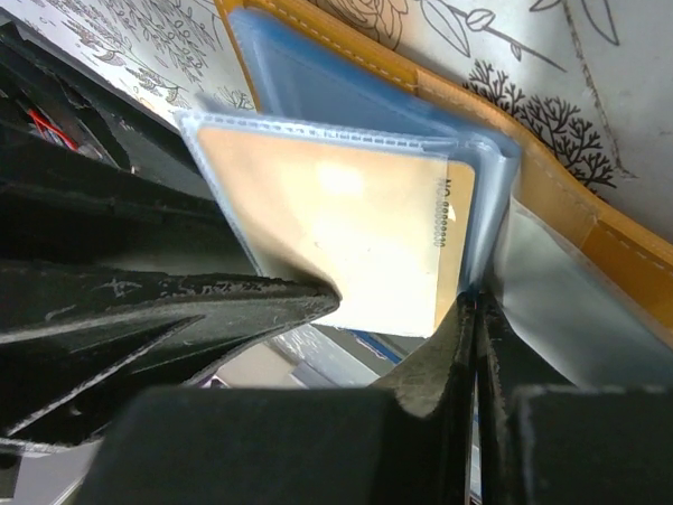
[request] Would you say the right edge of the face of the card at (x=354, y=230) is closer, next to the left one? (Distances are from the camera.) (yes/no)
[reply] yes
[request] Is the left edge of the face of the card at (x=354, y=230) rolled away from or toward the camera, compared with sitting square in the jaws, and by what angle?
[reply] away by 7 degrees
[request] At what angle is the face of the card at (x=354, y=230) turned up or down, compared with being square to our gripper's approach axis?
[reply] down by 4 degrees
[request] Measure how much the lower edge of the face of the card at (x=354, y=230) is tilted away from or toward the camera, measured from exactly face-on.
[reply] away by 55 degrees
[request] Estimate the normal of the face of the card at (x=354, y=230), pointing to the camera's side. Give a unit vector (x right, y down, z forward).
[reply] [-0.28, 0.81, -0.51]
